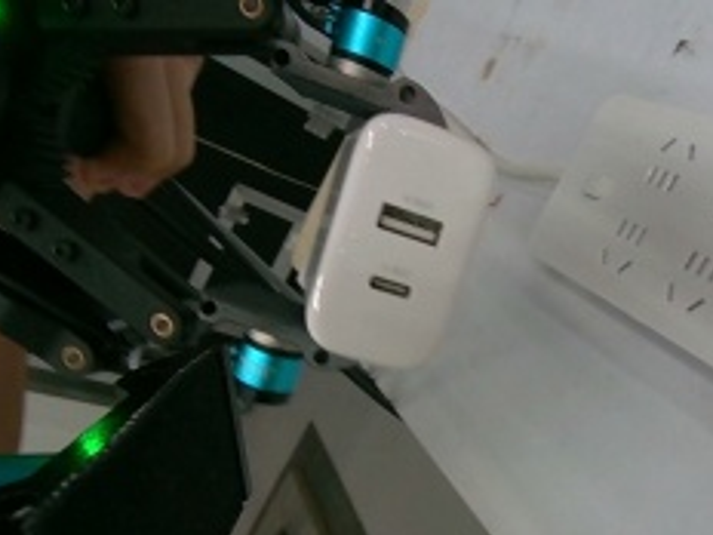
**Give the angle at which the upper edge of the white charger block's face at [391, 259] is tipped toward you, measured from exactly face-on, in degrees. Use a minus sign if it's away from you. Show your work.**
Normal (right, down, forward): x=-0.04, y=0.12, z=-0.99
Result: 6

